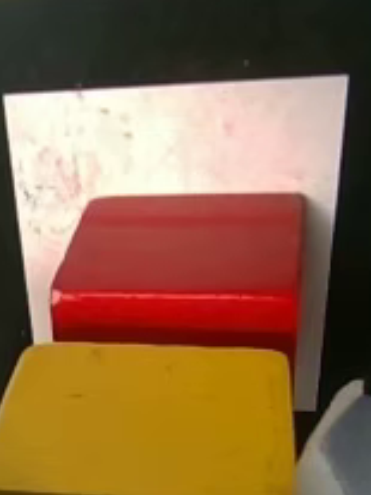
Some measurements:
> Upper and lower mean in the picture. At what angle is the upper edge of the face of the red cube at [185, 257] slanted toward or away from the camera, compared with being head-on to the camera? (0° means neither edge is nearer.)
64 deg away from the camera
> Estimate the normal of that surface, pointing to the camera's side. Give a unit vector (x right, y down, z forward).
[-0.03, -0.91, -0.42]
